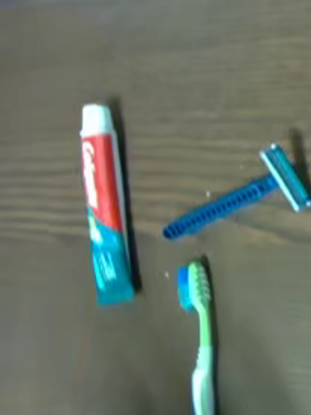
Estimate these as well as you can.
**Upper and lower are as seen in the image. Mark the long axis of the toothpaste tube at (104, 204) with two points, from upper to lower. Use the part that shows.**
(94, 104) and (114, 303)

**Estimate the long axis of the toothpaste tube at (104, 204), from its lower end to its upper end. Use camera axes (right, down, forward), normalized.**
(-0.10, -0.98, 0.15)

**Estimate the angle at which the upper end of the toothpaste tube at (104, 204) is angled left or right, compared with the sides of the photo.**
6 degrees left

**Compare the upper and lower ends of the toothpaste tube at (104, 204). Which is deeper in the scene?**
the upper end

